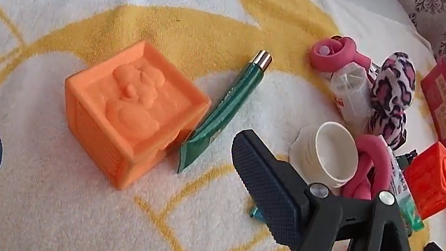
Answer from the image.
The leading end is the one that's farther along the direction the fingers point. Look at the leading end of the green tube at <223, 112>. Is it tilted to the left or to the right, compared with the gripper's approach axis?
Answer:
right
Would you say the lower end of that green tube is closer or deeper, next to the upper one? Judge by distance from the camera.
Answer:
closer
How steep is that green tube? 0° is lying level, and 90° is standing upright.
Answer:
2°
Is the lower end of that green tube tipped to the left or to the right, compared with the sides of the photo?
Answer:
left
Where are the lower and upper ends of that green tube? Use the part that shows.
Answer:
<174, 169> and <267, 51>
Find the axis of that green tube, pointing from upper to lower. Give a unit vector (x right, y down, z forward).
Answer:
[-0.49, 0.62, -0.61]
